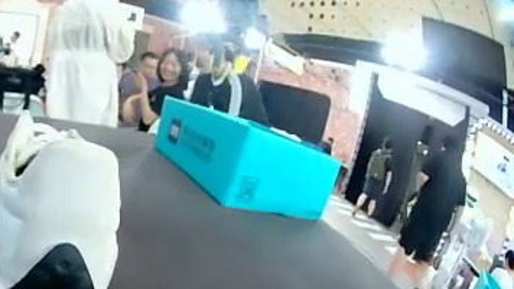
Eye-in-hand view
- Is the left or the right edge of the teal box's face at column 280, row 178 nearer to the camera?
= left
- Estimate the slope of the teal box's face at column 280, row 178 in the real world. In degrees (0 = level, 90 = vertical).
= 89 deg
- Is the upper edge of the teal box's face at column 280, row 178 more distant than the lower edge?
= no
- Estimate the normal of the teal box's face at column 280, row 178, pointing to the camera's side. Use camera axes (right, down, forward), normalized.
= x=0.61, y=0.28, z=-0.74
